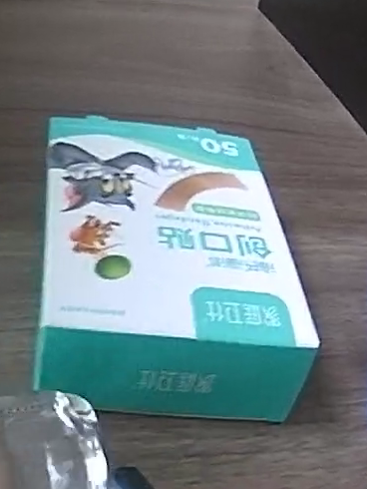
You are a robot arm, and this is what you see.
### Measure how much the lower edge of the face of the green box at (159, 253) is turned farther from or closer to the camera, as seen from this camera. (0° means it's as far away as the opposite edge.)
51 deg closer to the camera

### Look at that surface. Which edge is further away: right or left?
the right edge

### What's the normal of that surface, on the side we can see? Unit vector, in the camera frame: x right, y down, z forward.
x=0.21, y=-0.77, z=-0.60

